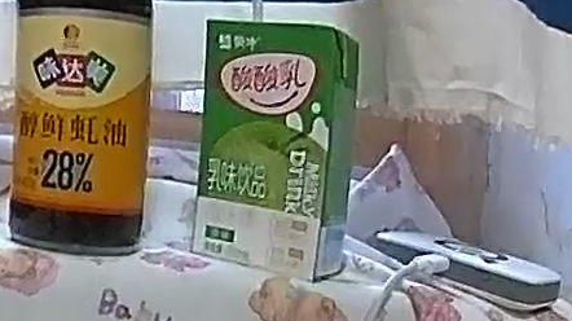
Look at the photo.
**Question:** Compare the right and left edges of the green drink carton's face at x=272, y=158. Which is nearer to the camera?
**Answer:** The right edge.

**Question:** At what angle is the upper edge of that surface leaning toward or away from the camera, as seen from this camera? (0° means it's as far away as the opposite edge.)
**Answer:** Away from the camera by 3°.

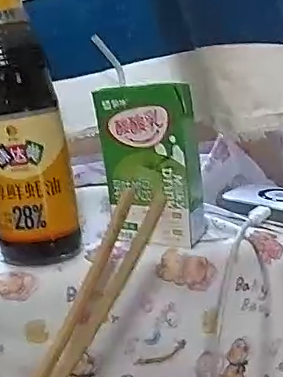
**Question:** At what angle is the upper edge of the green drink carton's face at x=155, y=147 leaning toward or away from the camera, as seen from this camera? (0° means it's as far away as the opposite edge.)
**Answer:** Toward the camera by 7°.

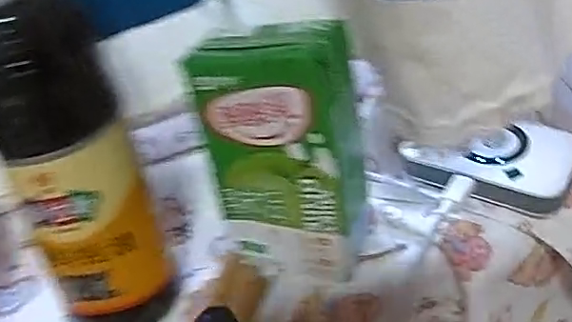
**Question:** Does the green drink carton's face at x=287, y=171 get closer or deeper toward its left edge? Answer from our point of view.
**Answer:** Deeper.

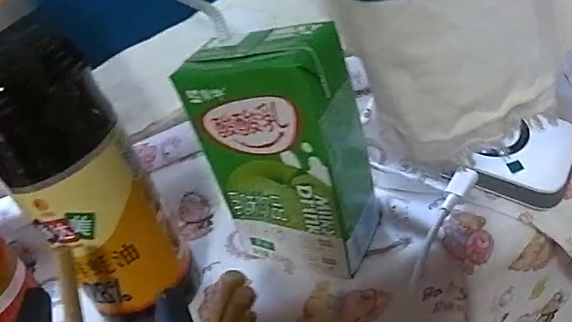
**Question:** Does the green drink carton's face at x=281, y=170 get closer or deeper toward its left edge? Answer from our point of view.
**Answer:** Deeper.

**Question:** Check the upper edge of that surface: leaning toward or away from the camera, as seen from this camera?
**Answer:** Toward the camera.

